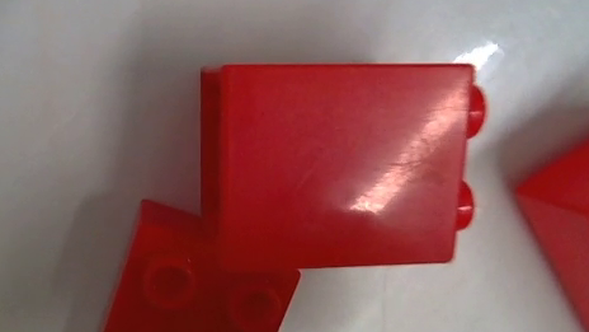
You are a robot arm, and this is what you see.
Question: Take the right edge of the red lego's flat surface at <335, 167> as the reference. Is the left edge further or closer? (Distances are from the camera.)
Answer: Closer.

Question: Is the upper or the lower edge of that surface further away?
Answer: The lower edge.

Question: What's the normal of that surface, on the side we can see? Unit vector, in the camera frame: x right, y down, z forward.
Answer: x=0.26, y=0.18, z=-0.95

